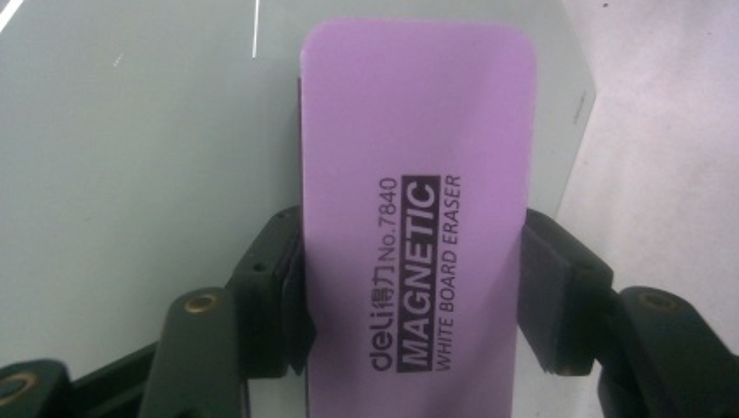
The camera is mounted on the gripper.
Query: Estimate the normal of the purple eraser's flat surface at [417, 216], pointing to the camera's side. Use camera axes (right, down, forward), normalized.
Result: [0.07, 0.12, -0.99]
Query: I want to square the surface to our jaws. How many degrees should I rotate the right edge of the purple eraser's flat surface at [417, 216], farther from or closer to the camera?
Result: Turn it closer to the camera by 4 deg
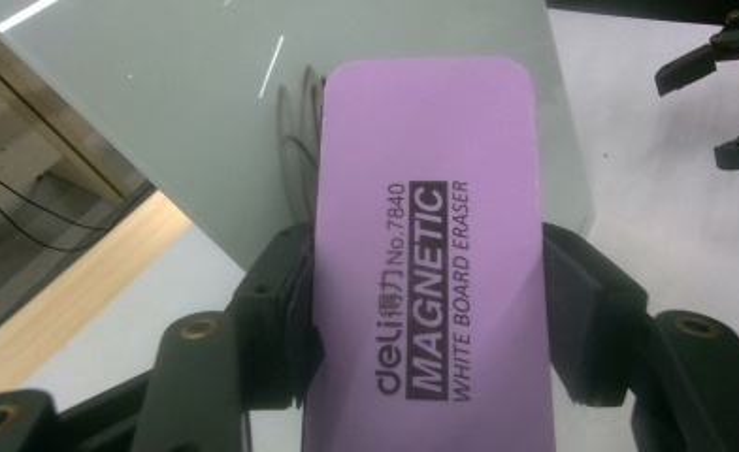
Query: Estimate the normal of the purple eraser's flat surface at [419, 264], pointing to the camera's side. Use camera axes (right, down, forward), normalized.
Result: [-0.08, -0.15, -0.99]
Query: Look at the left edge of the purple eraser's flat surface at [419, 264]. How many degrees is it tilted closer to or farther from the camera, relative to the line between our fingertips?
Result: Farther by 3 deg
